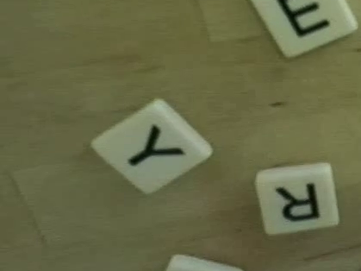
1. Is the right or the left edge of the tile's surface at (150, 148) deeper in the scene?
The left edge.
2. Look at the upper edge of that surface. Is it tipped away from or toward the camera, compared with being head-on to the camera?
Toward the camera.
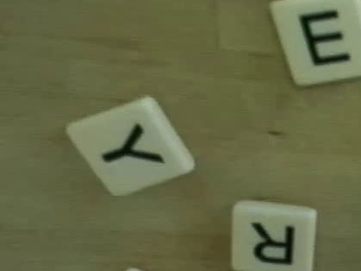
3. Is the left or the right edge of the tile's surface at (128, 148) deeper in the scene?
The left edge.
